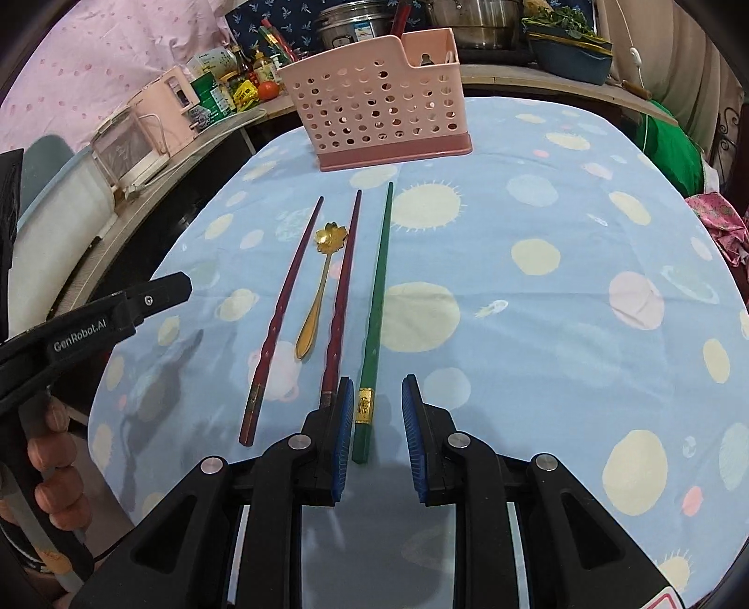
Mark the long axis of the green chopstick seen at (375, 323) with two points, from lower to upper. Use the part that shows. (359, 464) and (391, 182)
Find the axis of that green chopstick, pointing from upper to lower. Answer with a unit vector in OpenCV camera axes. x=-0.10, y=0.80, z=-0.59
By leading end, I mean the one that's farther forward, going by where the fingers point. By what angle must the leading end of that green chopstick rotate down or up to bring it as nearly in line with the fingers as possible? Turn it 41 degrees down
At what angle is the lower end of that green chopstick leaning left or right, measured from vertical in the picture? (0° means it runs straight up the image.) 6 degrees left
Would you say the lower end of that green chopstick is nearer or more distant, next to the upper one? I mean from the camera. Nearer
